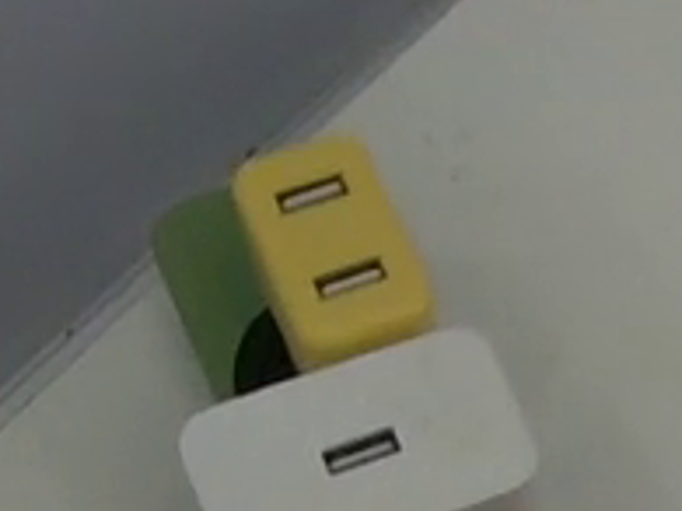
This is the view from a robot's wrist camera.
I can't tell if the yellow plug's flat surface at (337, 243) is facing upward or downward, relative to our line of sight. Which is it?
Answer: up
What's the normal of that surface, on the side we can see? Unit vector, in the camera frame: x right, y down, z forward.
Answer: [-0.16, -0.55, -0.82]
